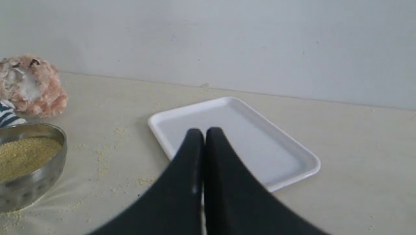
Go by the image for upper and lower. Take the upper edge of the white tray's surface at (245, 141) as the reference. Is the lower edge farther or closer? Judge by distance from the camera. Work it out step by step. Normal (right, down, forward): x=-0.01, y=-0.87, z=-0.50
Result: Closer.
